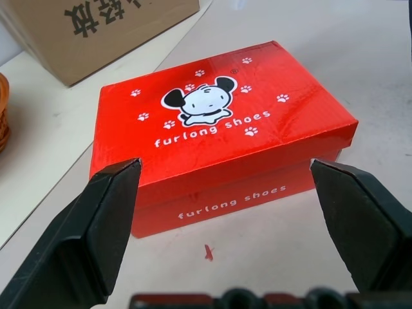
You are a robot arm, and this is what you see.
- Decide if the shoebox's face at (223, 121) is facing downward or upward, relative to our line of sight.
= Upward
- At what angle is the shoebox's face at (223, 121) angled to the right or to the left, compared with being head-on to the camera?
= To the left by 11°
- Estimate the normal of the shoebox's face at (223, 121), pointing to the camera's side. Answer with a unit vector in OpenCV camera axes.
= [-0.17, -0.67, -0.72]
